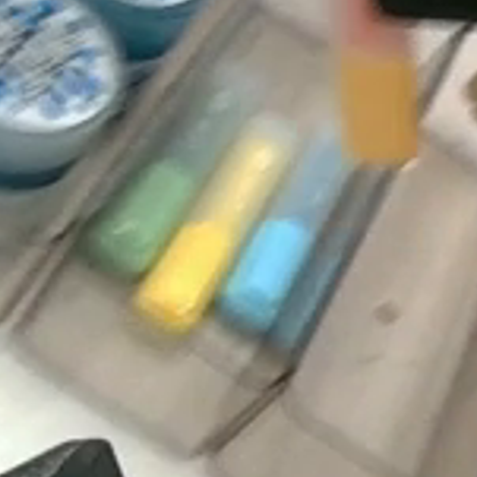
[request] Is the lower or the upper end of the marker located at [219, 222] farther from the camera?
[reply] The upper end.
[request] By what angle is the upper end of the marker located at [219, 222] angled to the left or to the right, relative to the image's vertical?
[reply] 31° to the right.
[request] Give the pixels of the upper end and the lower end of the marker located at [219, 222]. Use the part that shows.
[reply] [283, 118] and [156, 326]
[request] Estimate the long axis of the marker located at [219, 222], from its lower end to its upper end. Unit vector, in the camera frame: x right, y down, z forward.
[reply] [0.35, -0.61, 0.71]
